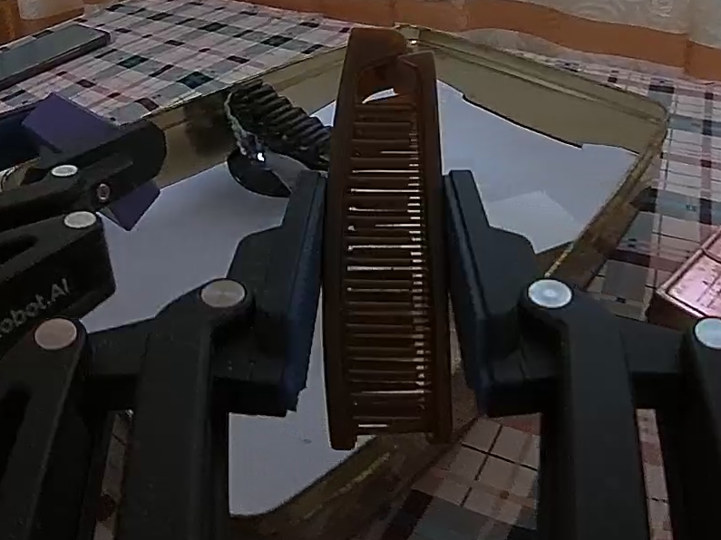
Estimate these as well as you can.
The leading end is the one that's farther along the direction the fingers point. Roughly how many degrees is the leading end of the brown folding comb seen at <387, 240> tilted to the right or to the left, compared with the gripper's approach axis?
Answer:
left by 1°
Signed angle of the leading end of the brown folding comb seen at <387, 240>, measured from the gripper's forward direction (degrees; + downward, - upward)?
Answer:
-36
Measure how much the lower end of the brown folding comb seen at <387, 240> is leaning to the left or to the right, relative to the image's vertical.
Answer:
right by 1°
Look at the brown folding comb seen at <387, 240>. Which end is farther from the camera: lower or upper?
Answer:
upper
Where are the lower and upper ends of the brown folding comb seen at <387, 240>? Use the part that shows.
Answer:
<391, 449> and <383, 29>
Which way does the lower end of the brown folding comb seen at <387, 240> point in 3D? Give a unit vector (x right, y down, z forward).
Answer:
[-0.01, 0.96, -0.28]
